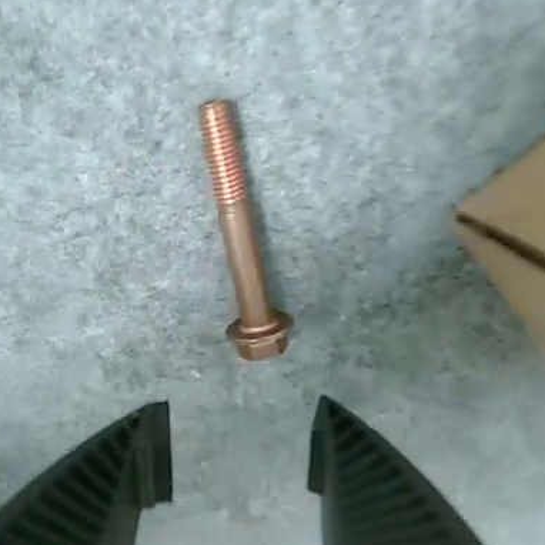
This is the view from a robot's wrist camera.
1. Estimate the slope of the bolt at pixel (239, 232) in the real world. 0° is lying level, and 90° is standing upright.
2 degrees
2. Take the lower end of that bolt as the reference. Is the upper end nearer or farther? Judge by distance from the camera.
nearer
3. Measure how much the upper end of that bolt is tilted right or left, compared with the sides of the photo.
12 degrees left
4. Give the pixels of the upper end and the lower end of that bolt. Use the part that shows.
(211, 100) and (267, 357)
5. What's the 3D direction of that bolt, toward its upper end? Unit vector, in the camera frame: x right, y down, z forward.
x=-0.19, y=-0.92, z=-0.34
